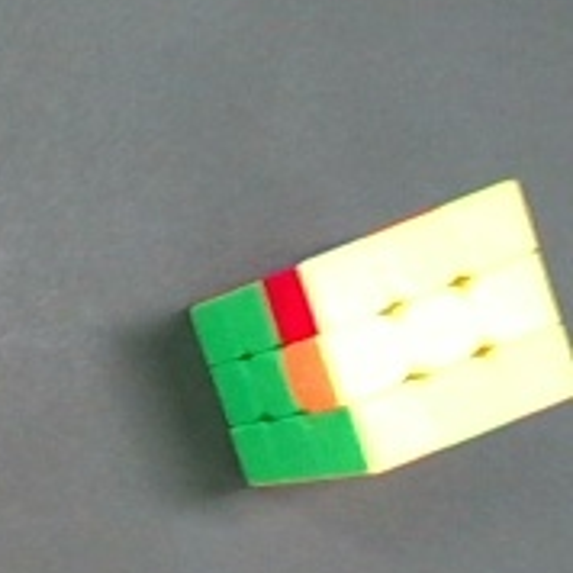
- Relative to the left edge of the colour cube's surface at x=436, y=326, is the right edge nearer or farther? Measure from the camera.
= Farther.
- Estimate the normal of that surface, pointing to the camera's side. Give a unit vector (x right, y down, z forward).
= x=0.49, y=-0.17, z=-0.85
